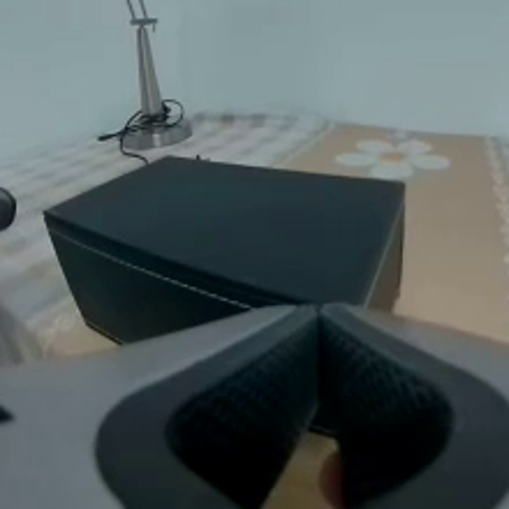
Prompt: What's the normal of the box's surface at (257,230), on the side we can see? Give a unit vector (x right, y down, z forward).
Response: (-0.11, -0.82, -0.57)

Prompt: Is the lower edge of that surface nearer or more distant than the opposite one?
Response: nearer

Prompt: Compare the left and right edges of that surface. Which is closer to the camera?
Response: right

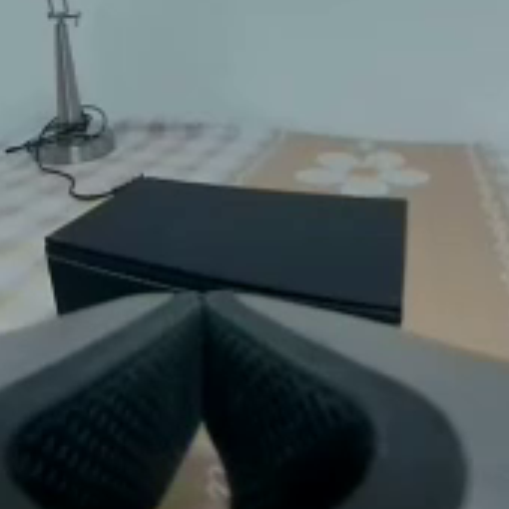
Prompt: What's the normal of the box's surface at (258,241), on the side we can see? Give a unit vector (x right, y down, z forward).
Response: (-0.02, -0.87, -0.50)

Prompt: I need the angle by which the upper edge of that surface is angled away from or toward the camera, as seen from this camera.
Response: 62° away

